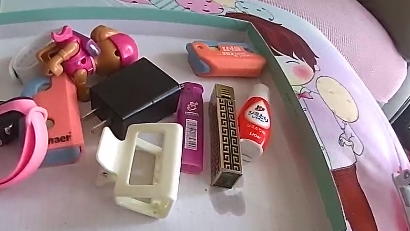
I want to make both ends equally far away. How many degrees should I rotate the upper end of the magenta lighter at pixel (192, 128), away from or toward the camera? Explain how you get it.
Ends: upper (189, 82); lower (193, 173)
Axis, lower to upper (right, down, forward): [-0.06, -0.74, 0.67]
Result: turn it 41 degrees toward the camera

